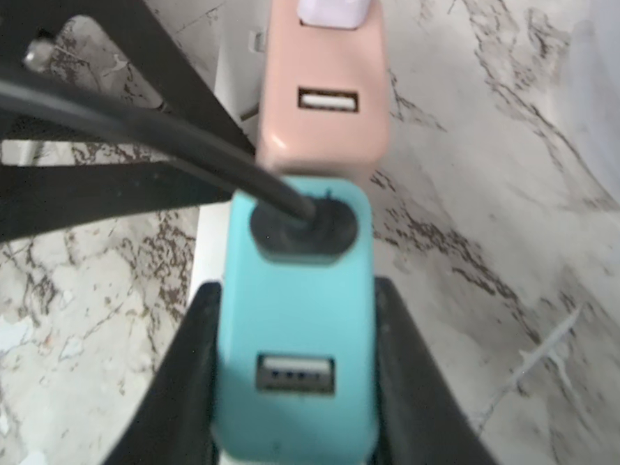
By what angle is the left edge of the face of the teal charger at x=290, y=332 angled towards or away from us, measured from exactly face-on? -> Towards by 2 degrees
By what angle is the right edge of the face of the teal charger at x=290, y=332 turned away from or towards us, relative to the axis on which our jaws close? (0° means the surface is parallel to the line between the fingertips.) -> Away by 2 degrees
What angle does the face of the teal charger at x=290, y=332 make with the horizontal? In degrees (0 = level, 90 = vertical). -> 6 degrees
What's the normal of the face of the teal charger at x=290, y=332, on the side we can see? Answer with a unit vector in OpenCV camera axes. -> x=0.08, y=-0.06, z=-1.00
